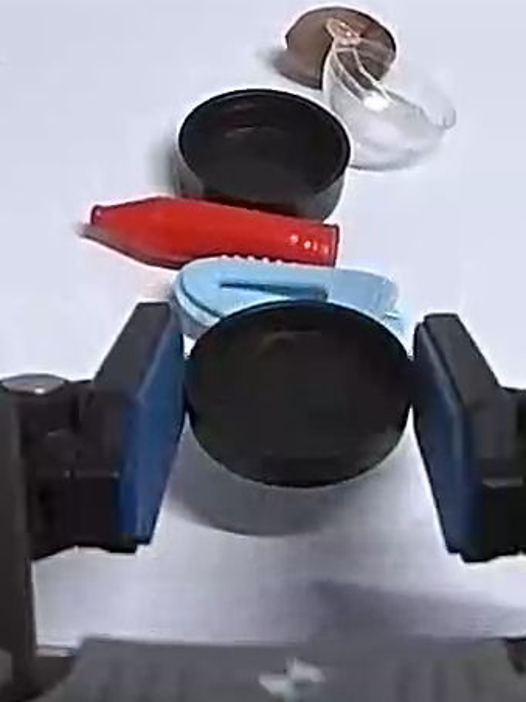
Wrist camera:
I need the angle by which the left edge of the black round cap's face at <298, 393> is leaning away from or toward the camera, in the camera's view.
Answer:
Away from the camera by 3°
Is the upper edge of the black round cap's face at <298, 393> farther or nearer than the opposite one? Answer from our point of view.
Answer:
Farther
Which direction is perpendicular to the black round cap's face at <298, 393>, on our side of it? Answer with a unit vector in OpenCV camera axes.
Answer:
(-0.08, -0.40, -0.91)
